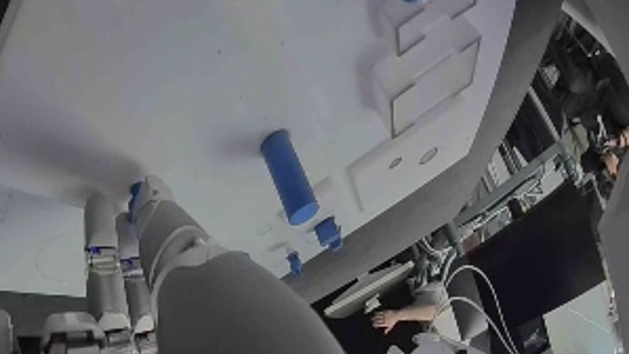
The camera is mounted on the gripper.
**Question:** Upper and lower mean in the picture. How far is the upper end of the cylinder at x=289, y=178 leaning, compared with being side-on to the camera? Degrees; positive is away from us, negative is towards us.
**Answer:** 30

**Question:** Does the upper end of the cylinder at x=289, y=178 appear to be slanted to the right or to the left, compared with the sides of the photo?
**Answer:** to the left

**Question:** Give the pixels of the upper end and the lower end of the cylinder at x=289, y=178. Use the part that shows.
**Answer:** x=270, y=135 and x=307, y=221

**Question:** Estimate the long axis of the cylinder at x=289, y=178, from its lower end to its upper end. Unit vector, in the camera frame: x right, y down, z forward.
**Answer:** (-0.43, -0.78, 0.45)

